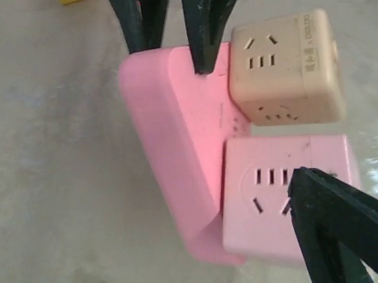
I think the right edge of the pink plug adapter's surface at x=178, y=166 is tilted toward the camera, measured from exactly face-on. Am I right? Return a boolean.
true
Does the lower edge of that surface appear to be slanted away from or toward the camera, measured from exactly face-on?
away from the camera
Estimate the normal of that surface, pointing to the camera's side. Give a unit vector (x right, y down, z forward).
x=-0.25, y=0.56, z=-0.79
